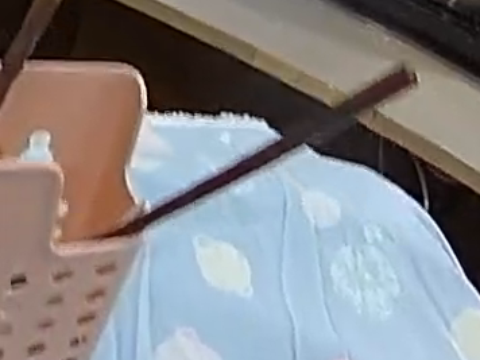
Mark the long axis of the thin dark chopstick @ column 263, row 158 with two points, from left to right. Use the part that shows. column 106, row 238 and column 415, row 73
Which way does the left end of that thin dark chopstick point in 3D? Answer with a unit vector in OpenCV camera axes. (-0.80, 0.39, 0.46)
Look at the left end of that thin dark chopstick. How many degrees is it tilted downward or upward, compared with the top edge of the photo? down by 28°
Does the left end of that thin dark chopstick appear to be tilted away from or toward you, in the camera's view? away
